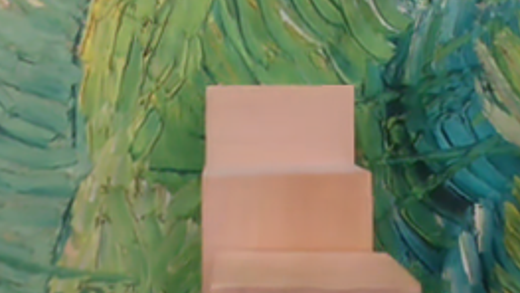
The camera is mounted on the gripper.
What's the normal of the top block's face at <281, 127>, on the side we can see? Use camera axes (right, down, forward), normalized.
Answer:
(0.06, -0.04, -1.00)
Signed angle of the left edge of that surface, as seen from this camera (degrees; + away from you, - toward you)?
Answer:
-5
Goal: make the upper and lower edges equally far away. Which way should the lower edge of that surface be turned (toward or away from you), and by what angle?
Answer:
Turn it 3° away from me.
